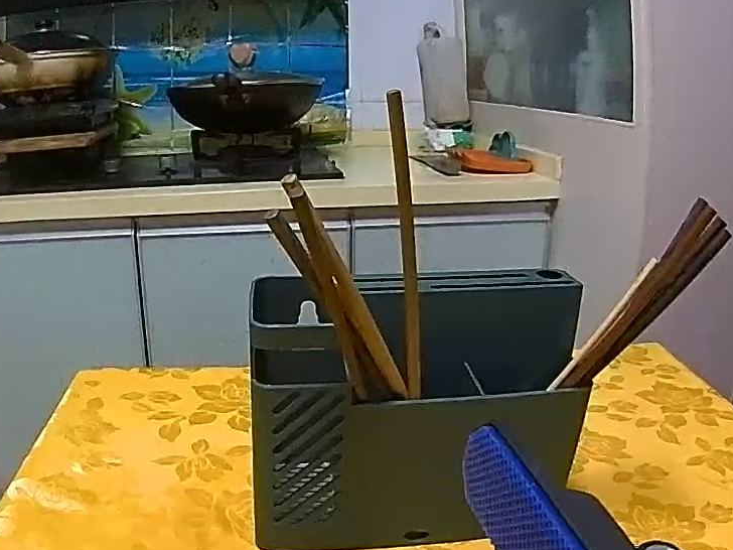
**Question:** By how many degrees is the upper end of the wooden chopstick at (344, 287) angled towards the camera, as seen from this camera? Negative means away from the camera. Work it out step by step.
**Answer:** Ends: upper (283, 177); lower (402, 398)
Axis, lower to upper (right, down, forward): (-0.33, -0.66, -0.68)
Result: 45

